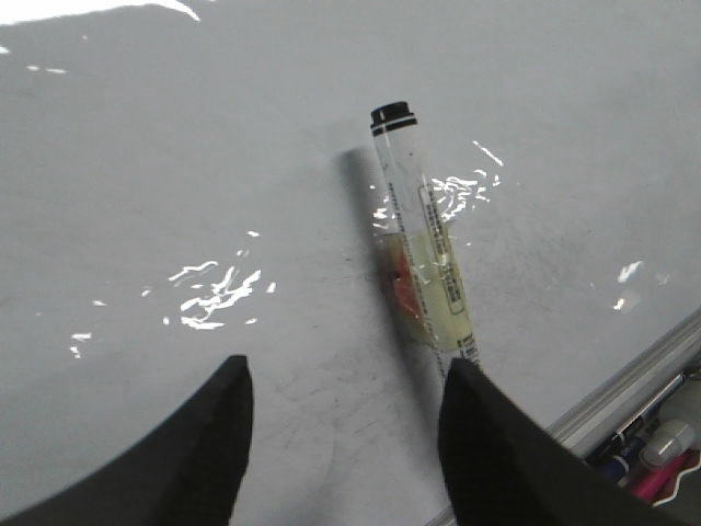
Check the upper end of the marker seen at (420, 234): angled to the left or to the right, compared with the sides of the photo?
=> Left
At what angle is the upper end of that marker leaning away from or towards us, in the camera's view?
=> 8° towards
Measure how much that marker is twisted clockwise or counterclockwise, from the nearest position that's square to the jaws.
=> 18° CCW
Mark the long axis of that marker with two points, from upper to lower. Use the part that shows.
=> (387, 105) and (454, 365)
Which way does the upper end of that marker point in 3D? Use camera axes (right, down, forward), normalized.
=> x=-0.26, y=-0.95, z=-0.14
